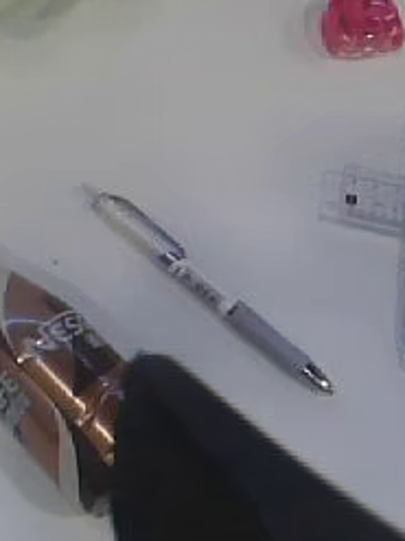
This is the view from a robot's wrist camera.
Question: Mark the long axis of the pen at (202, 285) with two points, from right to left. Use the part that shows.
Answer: (329, 395) and (87, 185)

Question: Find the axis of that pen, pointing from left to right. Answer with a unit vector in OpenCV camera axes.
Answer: (0.73, 0.66, -0.17)

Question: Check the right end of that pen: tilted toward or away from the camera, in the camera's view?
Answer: Toward the camera

